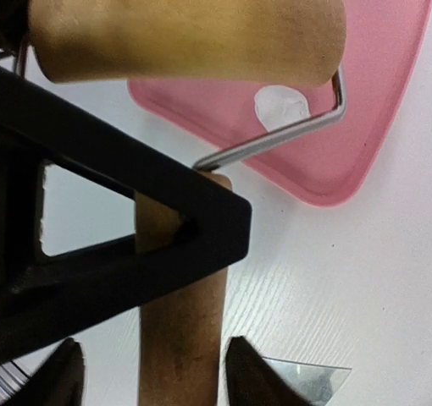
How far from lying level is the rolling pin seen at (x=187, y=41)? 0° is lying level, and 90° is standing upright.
21°.
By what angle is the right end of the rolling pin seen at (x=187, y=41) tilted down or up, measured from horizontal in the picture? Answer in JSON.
{"direction": "down", "degrees": 1}
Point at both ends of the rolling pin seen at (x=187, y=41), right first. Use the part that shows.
(x=343, y=58) and (x=31, y=53)
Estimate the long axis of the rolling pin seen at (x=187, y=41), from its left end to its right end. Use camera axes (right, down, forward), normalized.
[0.99, 0.00, 0.16]
